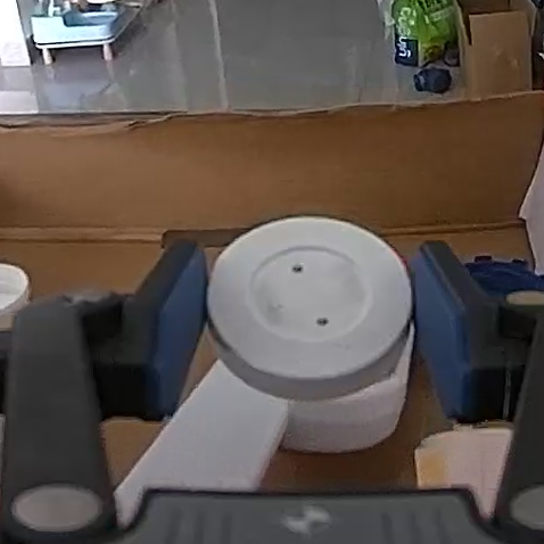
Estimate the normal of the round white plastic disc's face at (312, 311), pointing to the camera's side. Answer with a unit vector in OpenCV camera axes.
[-0.09, -0.59, -0.80]
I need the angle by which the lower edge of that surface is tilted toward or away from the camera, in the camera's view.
Toward the camera by 33 degrees.
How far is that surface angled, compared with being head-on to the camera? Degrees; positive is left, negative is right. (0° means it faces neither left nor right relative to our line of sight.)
4
